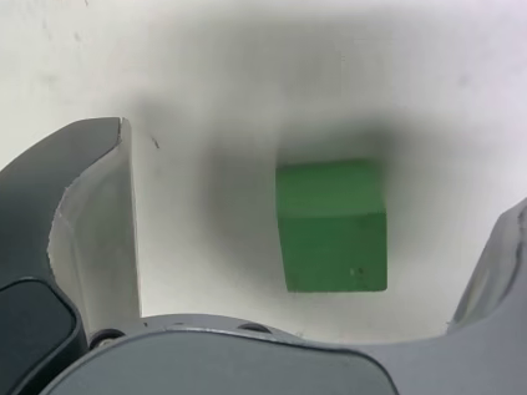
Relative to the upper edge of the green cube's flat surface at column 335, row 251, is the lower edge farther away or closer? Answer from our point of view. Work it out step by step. Normal (right, down, forward): (-0.02, 0.53, -0.85)
Result: farther away
